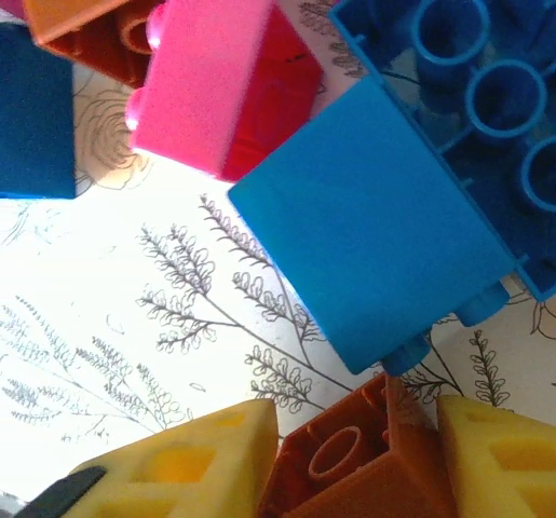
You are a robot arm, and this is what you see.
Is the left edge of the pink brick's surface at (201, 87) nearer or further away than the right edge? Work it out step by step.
Normal (right, down, forward): x=-0.35, y=0.05, z=-0.94
Result: further away
